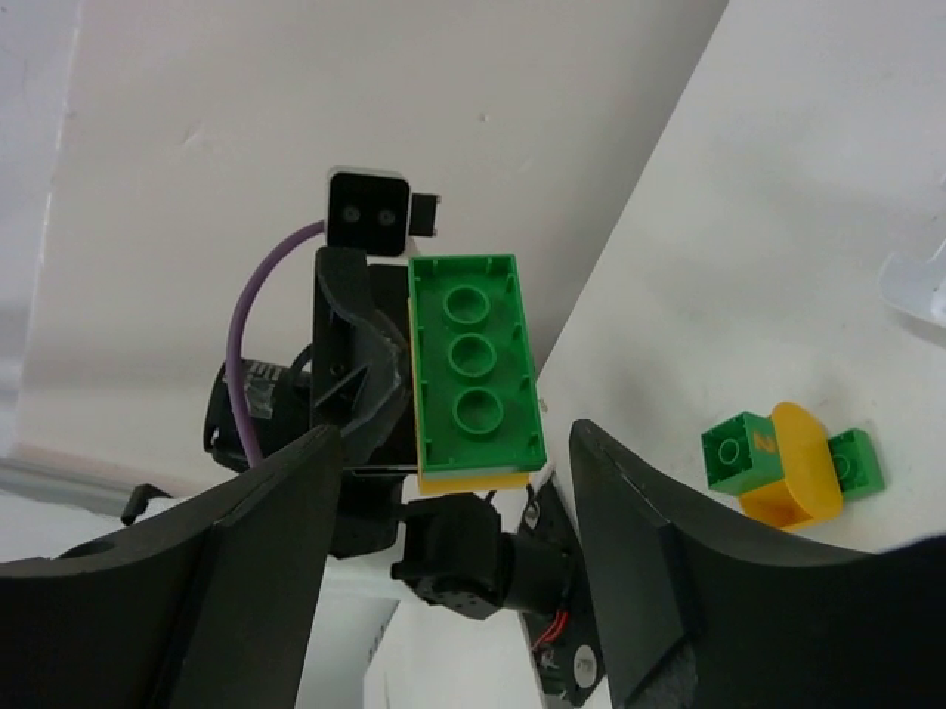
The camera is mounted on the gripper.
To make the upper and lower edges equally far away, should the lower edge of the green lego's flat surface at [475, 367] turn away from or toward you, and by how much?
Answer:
turn it away from me by 22 degrees
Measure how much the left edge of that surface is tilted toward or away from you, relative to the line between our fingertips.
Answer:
toward by 3 degrees
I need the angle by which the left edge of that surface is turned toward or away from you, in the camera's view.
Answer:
toward by 2 degrees
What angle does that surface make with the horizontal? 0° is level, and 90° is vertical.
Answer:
69 degrees
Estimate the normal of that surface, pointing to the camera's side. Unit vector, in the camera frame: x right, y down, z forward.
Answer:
[0.03, -0.40, -0.92]
